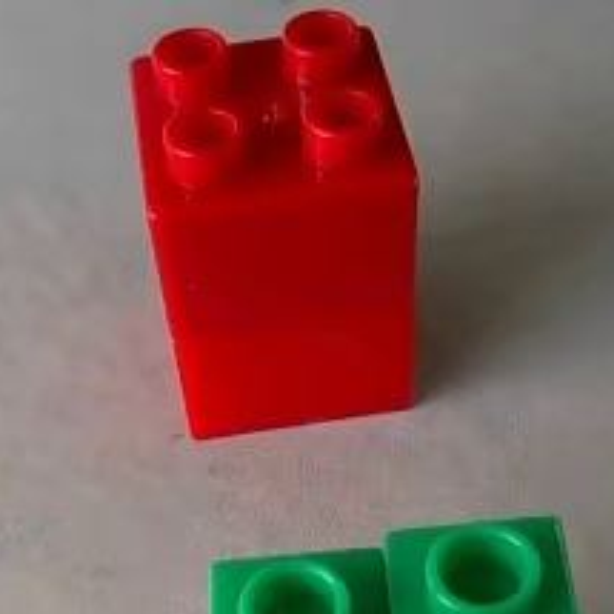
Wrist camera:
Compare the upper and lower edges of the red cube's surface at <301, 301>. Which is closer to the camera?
upper
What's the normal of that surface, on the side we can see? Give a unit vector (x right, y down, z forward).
(0.09, 0.66, -0.75)
